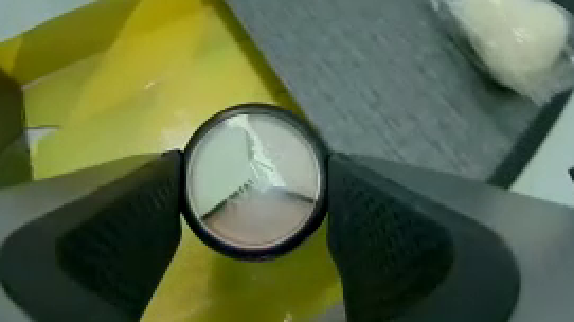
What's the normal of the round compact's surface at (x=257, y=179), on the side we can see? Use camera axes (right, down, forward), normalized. x=0.11, y=-0.08, z=-0.99
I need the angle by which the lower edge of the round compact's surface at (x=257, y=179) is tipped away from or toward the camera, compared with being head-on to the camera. 2° toward
